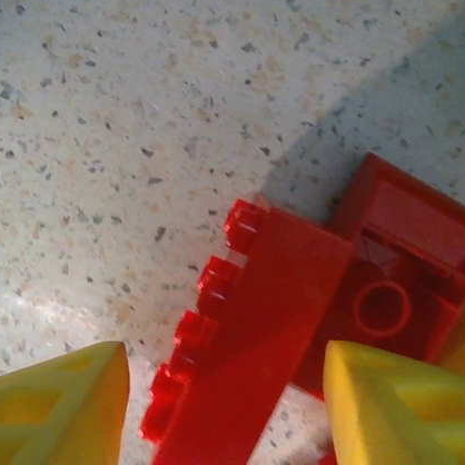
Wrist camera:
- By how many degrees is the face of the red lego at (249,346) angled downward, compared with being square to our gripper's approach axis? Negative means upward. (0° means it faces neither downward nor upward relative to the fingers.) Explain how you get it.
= Normal (right, down, forward): (0.02, 0.18, -0.98)
Fingers: (-0.02, -0.50, 0.86)
Result: -20
